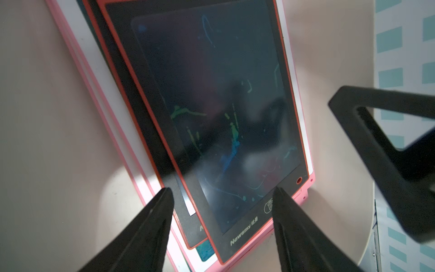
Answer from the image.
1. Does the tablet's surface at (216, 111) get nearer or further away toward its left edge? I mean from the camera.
nearer
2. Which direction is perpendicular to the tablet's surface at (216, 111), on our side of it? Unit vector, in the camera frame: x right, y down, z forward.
[0.46, 0.06, -0.88]
